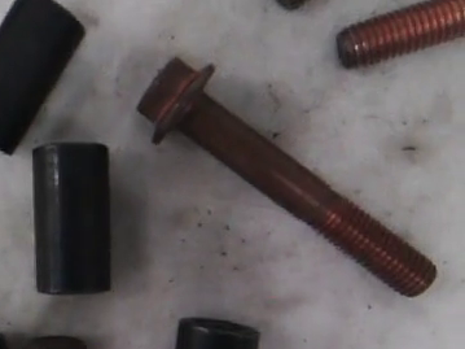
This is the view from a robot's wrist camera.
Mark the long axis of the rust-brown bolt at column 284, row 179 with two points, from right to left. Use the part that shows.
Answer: column 430, row 285 and column 152, row 83
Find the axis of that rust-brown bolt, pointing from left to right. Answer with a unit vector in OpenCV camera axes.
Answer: [0.79, 0.60, 0.10]
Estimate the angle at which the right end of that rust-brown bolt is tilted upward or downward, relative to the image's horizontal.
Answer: Down by 36 degrees.
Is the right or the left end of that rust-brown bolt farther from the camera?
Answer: Right.
